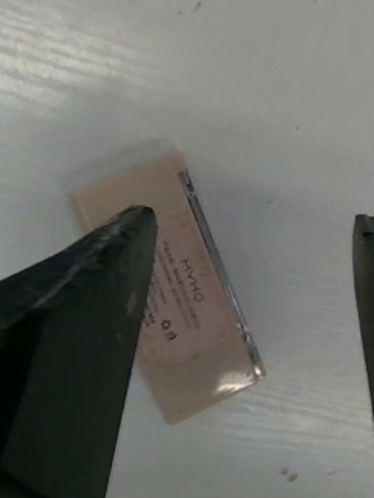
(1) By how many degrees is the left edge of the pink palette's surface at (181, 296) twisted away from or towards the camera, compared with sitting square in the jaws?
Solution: Towards the camera by 15 degrees.
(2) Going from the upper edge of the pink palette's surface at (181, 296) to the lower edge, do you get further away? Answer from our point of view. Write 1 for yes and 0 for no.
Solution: 1
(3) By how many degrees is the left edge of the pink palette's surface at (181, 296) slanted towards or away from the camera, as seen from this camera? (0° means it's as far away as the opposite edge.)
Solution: Towards the camera by 7 degrees.
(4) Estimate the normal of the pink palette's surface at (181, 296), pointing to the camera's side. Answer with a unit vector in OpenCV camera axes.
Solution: (0.12, 0.23, -0.97)
